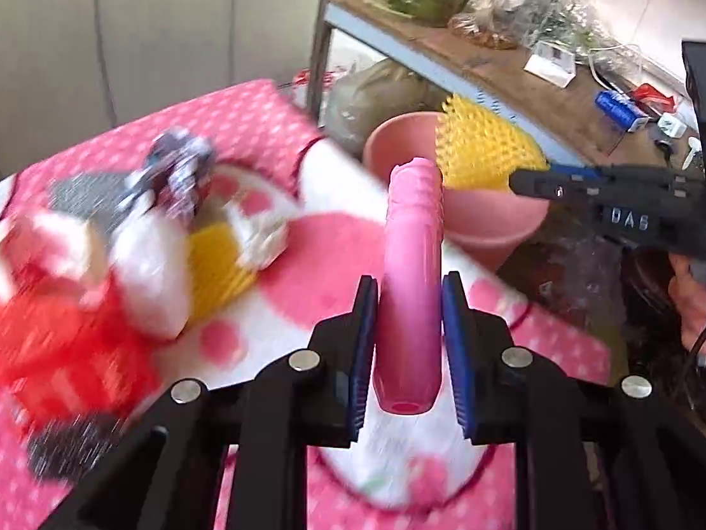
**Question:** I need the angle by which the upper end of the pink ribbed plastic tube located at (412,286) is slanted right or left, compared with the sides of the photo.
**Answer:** 3 degrees right

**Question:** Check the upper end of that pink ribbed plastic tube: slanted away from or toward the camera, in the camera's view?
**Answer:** away from the camera

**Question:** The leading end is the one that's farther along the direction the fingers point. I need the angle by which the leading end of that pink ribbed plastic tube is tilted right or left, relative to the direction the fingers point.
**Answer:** 3 degrees right

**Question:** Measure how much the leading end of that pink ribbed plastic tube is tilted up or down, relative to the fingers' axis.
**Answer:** 27 degrees up

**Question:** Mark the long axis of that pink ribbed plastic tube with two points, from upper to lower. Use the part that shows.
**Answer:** (418,157) and (405,414)

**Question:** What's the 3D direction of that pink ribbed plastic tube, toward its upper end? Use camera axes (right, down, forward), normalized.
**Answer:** x=0.14, y=-0.81, z=0.57

